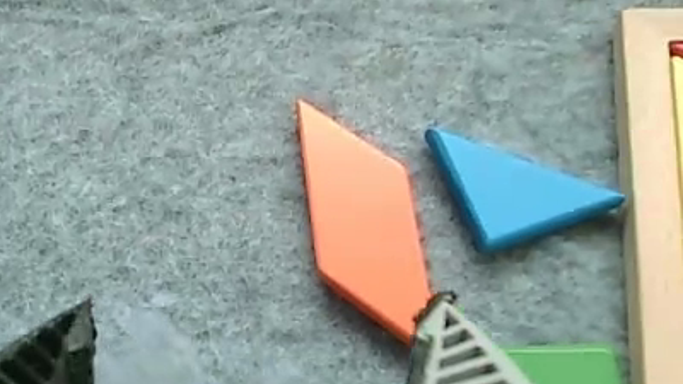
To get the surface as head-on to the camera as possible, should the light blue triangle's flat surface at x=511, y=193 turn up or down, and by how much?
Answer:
Turn it 22 degrees down.
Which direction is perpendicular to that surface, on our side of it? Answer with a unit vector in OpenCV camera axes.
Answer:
x=0.02, y=-0.37, z=-0.93
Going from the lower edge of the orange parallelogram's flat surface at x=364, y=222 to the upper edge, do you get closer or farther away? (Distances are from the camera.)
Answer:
Farther away.
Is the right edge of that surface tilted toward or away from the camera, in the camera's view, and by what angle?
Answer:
4 degrees away.
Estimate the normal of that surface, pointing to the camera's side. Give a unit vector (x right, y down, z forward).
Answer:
x=0.04, y=-0.37, z=-0.93
